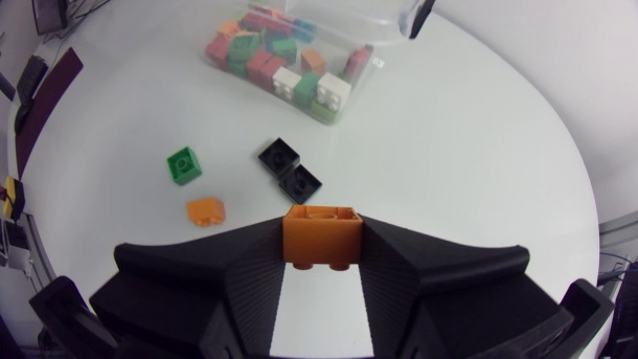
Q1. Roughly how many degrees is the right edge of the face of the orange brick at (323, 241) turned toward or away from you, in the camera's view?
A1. 1 deg toward me

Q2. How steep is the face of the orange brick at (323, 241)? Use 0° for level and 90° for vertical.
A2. 27 deg

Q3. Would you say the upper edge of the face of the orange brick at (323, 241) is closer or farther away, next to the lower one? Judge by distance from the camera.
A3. Closer

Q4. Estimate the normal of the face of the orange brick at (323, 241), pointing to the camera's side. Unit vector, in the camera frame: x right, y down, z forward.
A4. x=-0.04, y=0.16, z=-0.99

